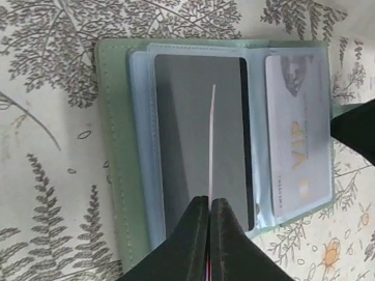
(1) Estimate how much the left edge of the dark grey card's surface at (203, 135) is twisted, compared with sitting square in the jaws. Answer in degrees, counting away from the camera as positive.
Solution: -42
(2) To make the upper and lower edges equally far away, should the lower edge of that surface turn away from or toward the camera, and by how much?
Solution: turn it 2 deg toward the camera
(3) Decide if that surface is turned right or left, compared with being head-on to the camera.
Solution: right
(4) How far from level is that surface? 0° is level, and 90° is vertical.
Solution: 2 deg
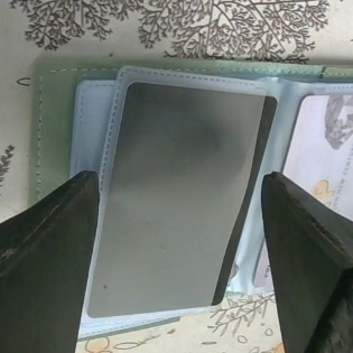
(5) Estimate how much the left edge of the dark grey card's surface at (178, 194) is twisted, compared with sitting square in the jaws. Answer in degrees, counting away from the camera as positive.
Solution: -24
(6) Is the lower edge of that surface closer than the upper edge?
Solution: no
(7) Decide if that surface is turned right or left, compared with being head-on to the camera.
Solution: right
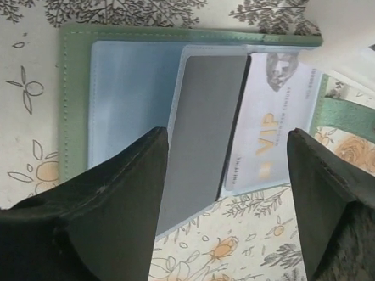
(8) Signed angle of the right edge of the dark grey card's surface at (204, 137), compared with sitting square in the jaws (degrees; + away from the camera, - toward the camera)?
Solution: 33
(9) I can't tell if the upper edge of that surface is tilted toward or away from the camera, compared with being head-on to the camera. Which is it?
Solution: toward
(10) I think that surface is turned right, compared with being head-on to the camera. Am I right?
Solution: yes
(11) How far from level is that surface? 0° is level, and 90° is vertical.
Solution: 5 deg
